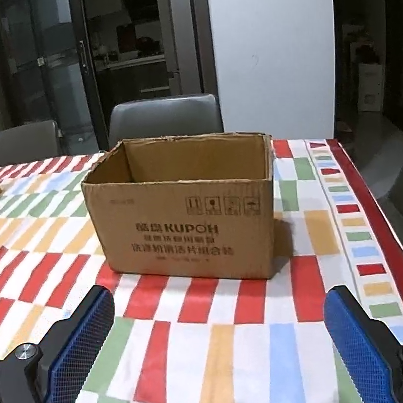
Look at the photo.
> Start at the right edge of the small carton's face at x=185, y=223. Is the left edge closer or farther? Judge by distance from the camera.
Farther.
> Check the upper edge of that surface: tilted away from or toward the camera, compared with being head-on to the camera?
Toward.
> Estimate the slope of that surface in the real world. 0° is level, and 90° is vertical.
90°.
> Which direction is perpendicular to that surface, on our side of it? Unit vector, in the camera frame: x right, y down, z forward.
x=-0.18, y=0.56, z=-0.81
